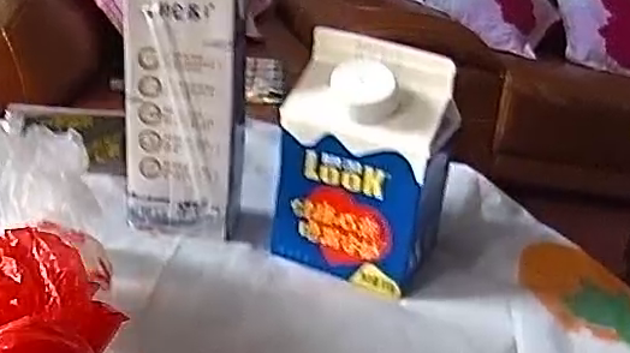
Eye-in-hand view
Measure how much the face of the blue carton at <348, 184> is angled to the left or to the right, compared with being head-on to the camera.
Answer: 20 deg to the left.
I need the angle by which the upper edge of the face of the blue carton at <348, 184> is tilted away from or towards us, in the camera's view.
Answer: 18 deg towards us.
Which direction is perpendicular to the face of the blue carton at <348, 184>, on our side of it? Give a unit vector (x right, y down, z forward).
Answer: [-0.37, 0.29, -0.88]
